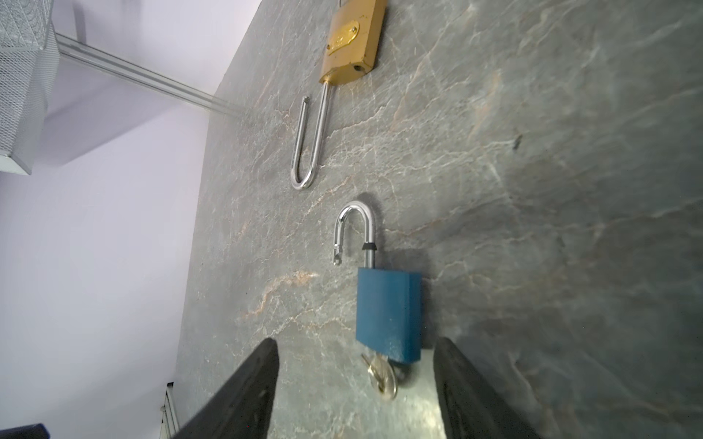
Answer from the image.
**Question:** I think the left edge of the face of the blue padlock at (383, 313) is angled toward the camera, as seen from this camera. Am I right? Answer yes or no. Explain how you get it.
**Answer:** Normal (right, down, forward): (-0.77, -0.13, -0.62)
Result: no

